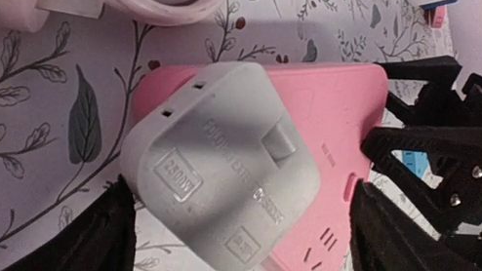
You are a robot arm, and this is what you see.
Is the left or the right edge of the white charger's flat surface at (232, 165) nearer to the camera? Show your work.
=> Normal (right, down, forward): [0.58, 0.15, -0.80]
Result: the left edge
